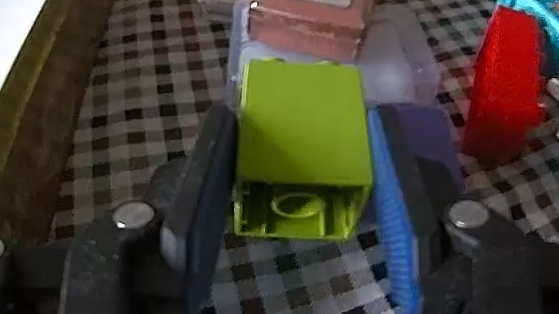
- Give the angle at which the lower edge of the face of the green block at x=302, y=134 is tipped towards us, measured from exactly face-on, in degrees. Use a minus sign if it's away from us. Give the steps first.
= Normal (right, down, forward): (0.05, -0.49, -0.87)
Result: 32
